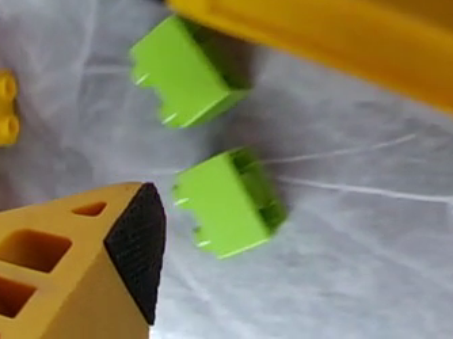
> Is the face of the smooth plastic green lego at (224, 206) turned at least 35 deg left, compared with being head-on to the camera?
no
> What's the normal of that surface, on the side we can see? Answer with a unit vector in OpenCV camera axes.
(-0.28, 0.14, -0.95)
